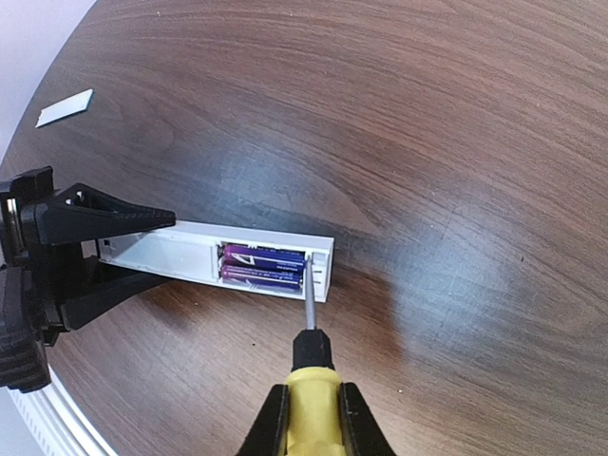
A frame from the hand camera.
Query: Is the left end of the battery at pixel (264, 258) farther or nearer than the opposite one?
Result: farther
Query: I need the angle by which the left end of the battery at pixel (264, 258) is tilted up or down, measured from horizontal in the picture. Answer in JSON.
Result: {"direction": "up", "degrees": 6}
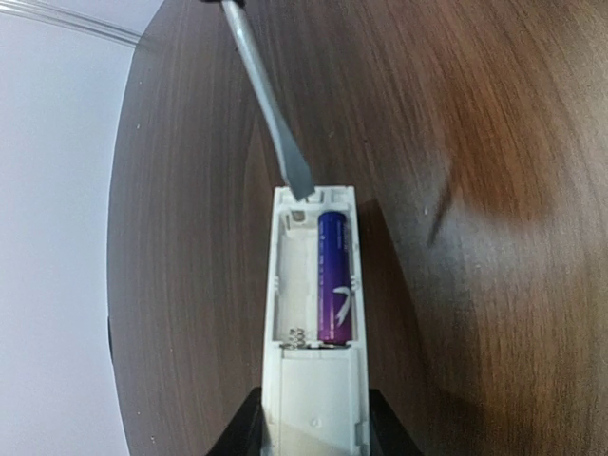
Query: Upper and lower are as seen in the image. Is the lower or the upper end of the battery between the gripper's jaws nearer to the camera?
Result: lower
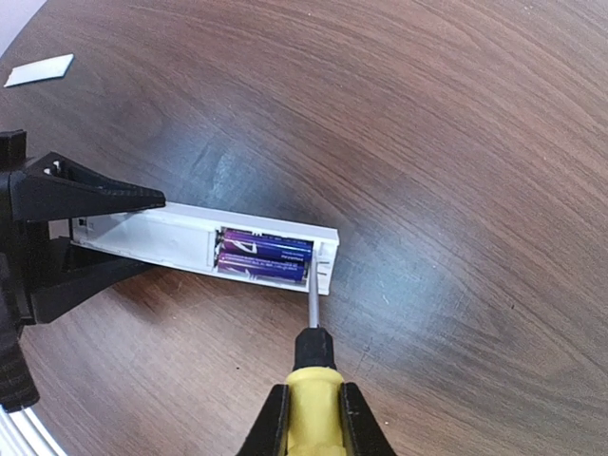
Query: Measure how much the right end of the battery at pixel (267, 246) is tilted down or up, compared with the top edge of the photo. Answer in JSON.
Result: {"direction": "down", "degrees": 9}
